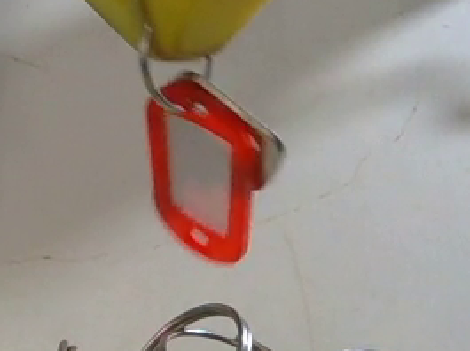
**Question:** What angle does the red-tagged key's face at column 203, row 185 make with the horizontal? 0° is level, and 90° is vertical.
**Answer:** 83°

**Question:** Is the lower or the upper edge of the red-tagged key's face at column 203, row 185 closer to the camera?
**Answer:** Upper

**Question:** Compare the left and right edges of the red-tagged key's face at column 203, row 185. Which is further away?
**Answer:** Left

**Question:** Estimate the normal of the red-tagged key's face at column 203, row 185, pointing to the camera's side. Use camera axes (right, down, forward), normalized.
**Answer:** x=-0.48, y=0.62, z=-0.62

